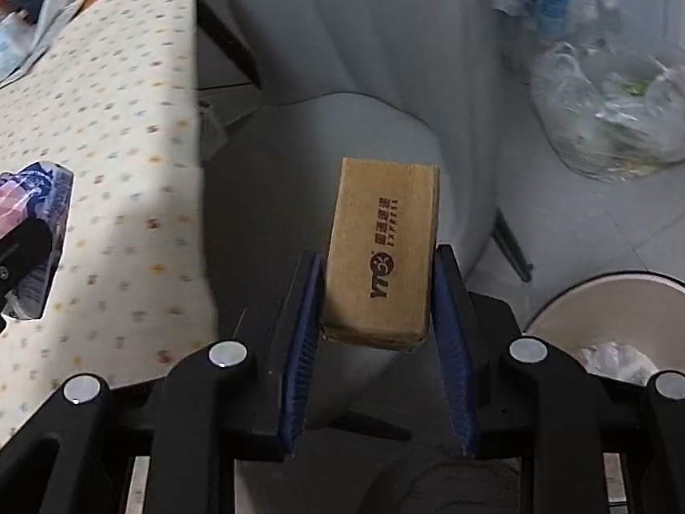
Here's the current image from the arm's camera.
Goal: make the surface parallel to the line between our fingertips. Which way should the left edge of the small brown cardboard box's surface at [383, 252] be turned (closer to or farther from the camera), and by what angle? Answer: Turn it 3 deg farther from the camera
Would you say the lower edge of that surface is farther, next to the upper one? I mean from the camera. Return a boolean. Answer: False
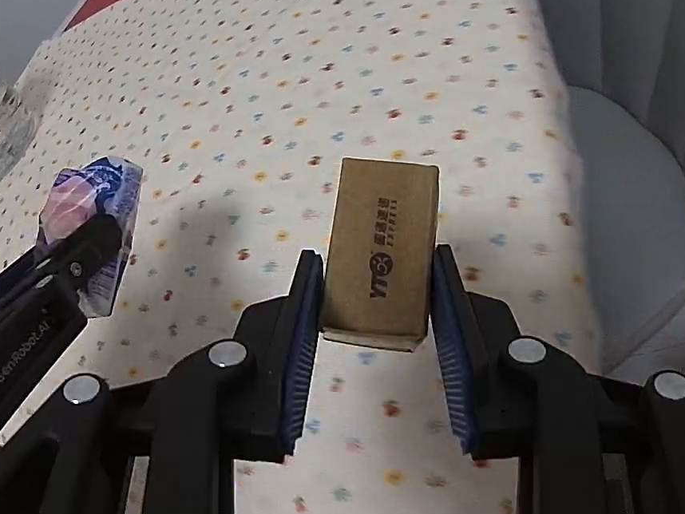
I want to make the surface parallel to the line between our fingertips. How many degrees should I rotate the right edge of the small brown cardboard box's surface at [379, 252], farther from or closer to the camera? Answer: Turn it 3 deg farther from the camera
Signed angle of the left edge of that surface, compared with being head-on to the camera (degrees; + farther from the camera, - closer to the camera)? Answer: 2
